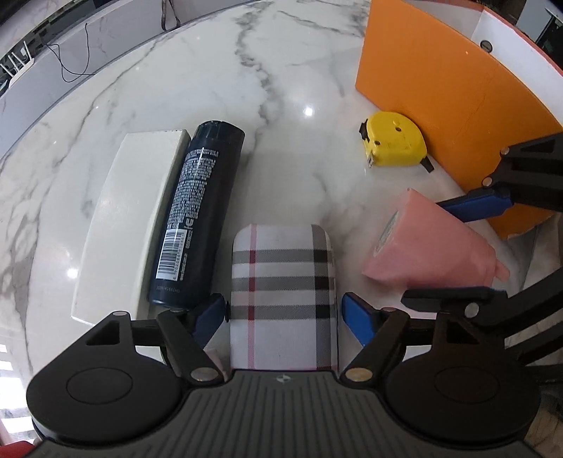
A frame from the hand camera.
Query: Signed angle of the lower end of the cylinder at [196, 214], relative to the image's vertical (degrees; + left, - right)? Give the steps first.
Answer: Ends: lower [177, 310]; upper [223, 121]
Result: 14
